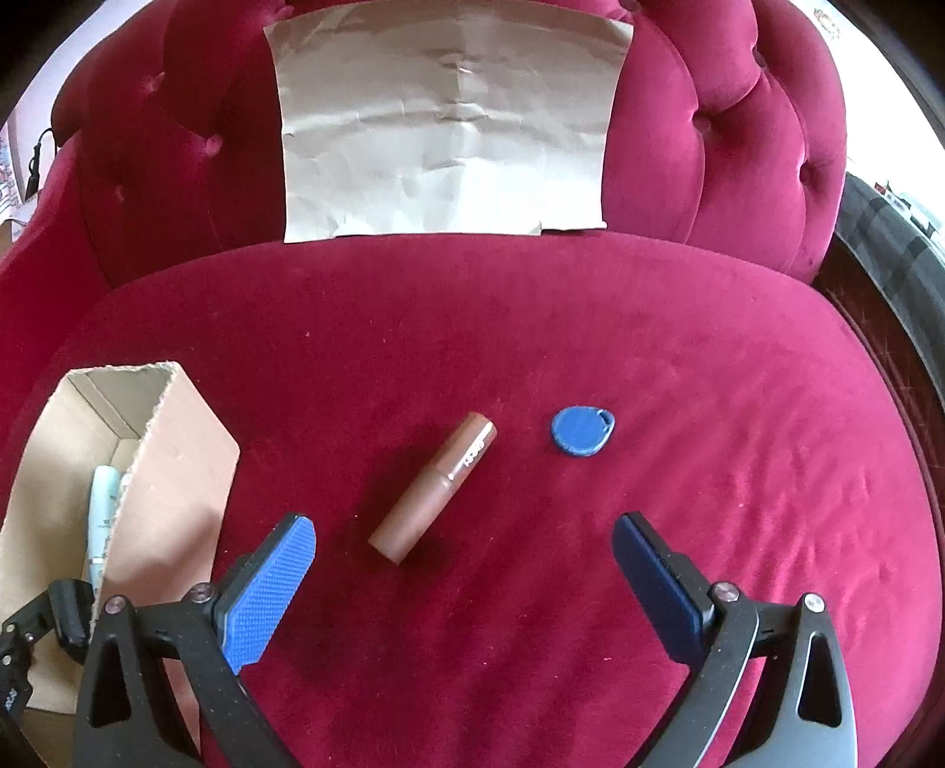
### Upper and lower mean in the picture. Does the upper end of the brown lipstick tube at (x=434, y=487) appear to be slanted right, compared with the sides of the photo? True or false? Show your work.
Ends: upper (x=487, y=418); lower (x=382, y=555)
Result: True.

